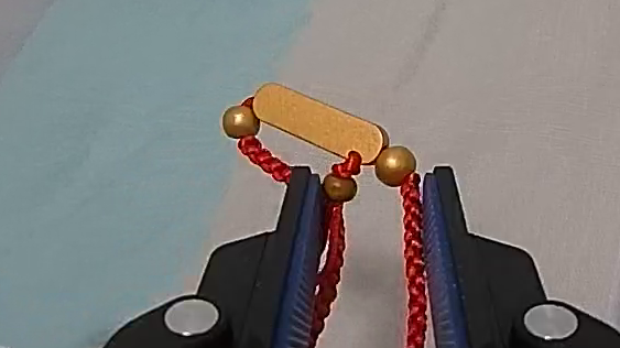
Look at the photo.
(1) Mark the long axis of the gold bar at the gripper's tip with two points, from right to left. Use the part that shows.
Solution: (385, 149) and (255, 96)
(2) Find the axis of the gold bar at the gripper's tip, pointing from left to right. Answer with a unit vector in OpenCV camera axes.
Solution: x=0.81, y=0.36, z=-0.47
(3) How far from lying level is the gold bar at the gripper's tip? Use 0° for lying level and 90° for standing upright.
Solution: 4 degrees
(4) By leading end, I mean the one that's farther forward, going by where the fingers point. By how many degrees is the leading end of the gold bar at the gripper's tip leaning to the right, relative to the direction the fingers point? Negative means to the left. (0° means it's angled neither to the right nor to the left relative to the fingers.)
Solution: -59
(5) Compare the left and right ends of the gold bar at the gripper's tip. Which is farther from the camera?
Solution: the left end
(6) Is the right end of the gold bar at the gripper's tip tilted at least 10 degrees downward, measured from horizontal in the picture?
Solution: yes
